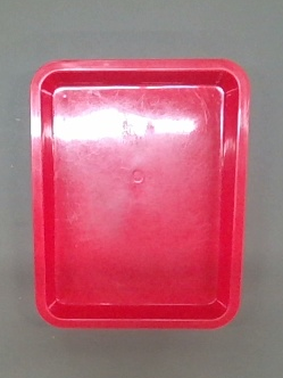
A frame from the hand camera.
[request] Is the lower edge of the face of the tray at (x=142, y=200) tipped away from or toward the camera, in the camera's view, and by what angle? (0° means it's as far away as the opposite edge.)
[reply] Away by 3°.
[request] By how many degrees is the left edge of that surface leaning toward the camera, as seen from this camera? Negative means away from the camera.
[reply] 4
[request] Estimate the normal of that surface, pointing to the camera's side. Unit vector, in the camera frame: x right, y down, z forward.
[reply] (0.06, 0.03, -1.00)
